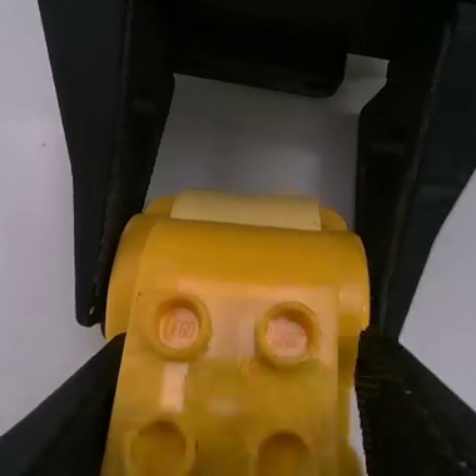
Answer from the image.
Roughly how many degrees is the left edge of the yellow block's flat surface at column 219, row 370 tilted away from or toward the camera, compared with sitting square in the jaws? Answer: toward by 4°
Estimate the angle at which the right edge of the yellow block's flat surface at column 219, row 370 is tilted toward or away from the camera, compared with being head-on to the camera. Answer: away by 1°
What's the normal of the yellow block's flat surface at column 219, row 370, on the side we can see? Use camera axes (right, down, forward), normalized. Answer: x=0.05, y=-0.30, z=-0.95
